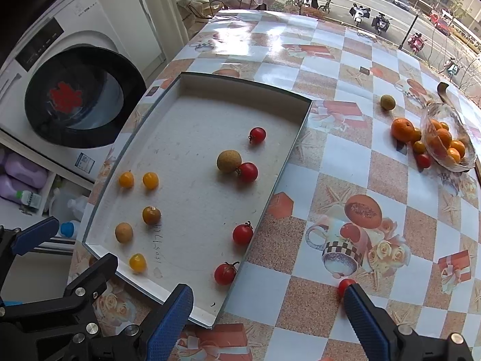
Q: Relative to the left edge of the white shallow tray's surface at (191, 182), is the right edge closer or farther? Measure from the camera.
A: closer
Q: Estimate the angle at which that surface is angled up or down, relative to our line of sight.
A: up by 23°
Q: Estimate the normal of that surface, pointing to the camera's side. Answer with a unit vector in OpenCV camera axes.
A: x=-0.12, y=-0.38, z=-0.92
